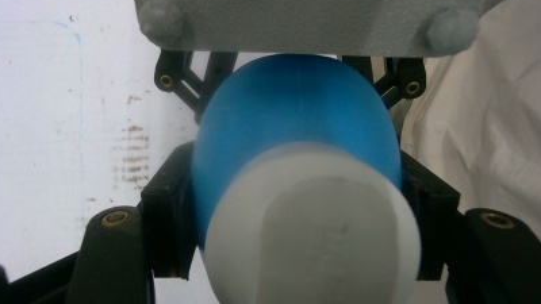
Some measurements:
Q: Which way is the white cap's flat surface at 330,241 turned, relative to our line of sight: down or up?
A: Down
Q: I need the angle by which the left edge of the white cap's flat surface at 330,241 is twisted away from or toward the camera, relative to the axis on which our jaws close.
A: Toward the camera by 1 deg
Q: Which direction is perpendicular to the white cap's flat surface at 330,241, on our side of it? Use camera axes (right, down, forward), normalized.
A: [0.07, 0.09, -0.99]
